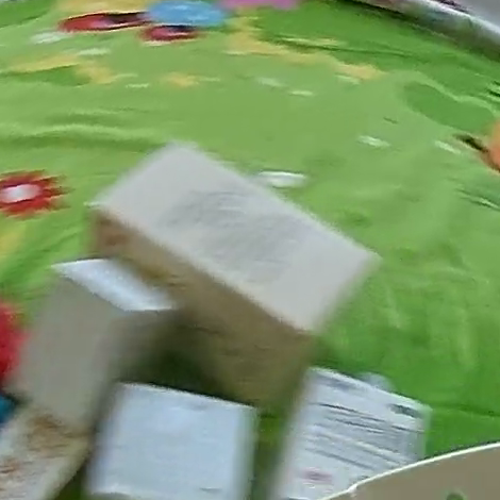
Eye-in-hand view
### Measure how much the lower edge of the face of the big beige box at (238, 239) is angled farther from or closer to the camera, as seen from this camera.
closer by 44 deg

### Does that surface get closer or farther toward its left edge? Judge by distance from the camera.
closer

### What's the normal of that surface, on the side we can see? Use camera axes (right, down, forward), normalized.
[0.21, -0.67, -0.71]

